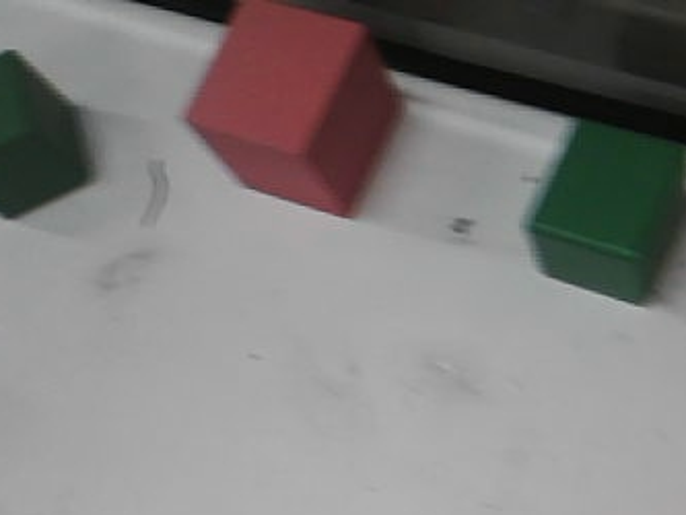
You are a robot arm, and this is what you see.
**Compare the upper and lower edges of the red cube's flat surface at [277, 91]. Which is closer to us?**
lower

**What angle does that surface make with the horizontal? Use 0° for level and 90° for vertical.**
1°

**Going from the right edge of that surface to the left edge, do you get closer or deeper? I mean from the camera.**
deeper

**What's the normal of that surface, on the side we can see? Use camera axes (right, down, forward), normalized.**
(-0.33, -0.39, -0.86)

